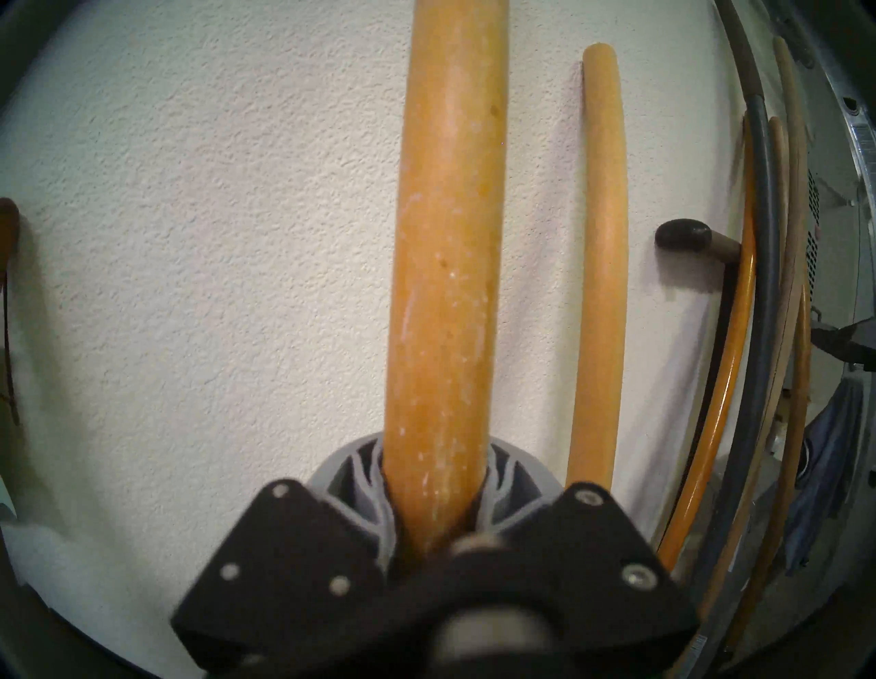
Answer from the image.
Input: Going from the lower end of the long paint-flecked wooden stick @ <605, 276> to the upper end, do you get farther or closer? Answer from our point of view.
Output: farther
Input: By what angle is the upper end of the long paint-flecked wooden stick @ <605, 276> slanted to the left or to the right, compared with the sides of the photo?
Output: to the right by 1°
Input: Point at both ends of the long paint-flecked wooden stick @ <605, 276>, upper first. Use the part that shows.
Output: <596, 44> and <589, 490>
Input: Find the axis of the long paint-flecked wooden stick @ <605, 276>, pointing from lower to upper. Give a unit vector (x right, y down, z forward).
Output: x=0.11, y=-0.99, z=0.08
